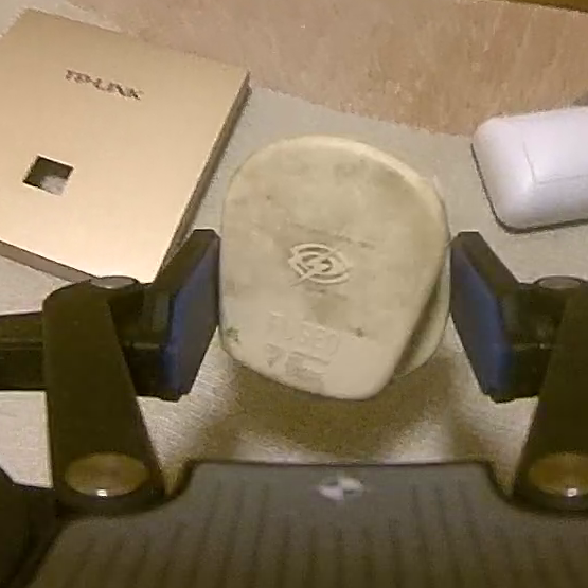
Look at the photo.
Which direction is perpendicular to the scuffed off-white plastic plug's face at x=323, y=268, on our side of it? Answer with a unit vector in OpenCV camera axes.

(-0.24, 0.14, -0.96)

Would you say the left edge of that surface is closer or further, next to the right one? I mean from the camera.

further

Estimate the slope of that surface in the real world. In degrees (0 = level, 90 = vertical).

39°

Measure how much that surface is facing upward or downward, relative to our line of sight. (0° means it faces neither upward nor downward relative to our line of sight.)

6° down

